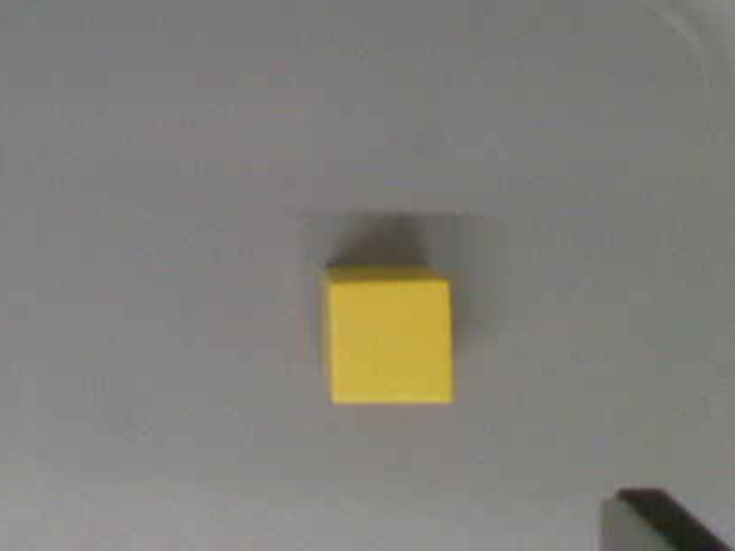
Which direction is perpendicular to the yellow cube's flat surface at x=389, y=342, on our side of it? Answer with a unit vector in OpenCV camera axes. [0.13, 0.12, -0.98]
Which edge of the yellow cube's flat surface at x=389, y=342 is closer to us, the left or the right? the left edge
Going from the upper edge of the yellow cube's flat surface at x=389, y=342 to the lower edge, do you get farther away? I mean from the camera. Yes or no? yes
